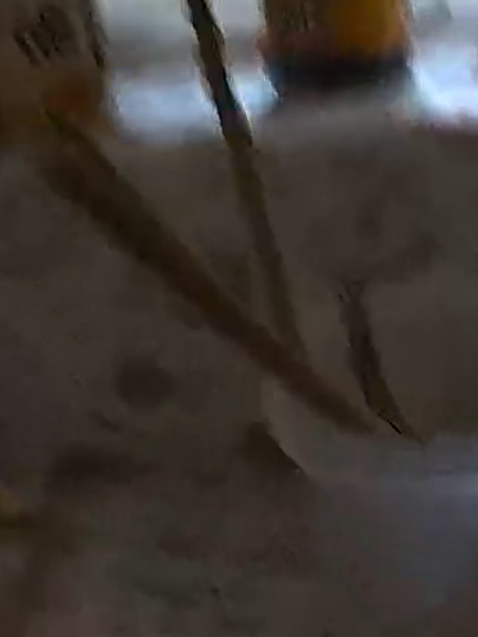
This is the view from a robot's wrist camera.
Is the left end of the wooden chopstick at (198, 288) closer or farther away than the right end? Closer.
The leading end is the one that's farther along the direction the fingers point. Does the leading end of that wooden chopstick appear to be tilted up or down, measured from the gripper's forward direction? Down.
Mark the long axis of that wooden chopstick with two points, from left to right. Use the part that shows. (32, 137) and (367, 436)
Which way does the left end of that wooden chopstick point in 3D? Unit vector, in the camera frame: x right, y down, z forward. (-0.49, -0.44, -0.75)
